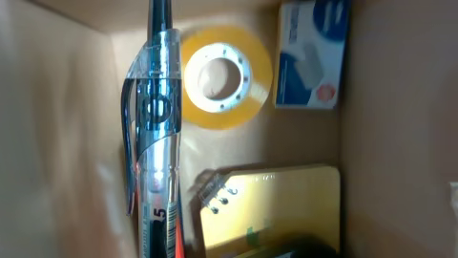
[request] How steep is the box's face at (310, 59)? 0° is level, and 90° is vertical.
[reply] 2°
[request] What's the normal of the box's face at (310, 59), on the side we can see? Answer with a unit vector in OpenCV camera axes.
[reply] (-0.05, 0.14, -0.99)
